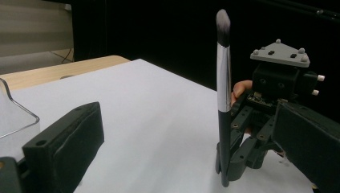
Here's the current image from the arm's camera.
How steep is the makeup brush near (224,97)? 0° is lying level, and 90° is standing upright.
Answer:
61 deg
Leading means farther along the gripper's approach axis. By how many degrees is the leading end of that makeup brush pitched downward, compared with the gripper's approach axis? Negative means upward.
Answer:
71
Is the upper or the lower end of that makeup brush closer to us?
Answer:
the upper end
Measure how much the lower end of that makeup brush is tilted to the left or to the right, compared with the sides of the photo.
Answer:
to the right by 1 deg
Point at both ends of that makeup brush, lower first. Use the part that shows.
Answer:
(225,186) and (223,9)
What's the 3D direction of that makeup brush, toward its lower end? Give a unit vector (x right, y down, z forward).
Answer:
x=0.20, y=0.77, z=0.60
